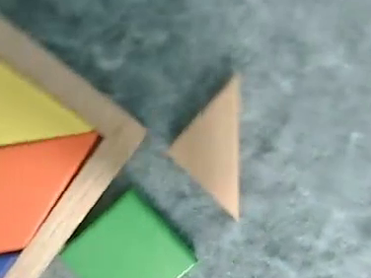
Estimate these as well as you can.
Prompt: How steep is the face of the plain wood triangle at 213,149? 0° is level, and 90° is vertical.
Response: 3°

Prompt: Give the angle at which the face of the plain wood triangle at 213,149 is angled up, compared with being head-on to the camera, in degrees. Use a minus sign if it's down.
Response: -7

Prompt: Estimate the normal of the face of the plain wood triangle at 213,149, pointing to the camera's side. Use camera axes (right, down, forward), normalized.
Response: x=-0.04, y=0.09, z=-1.00

